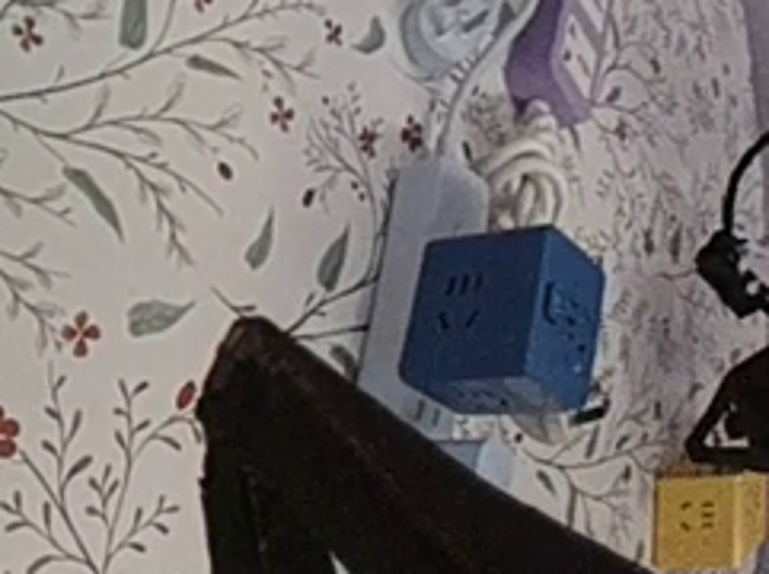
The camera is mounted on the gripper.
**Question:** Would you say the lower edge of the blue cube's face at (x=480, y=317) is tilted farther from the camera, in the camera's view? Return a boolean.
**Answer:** False

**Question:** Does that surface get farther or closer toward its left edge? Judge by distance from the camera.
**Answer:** Farther

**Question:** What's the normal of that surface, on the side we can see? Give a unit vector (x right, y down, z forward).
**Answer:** (-0.54, -0.33, -0.77)

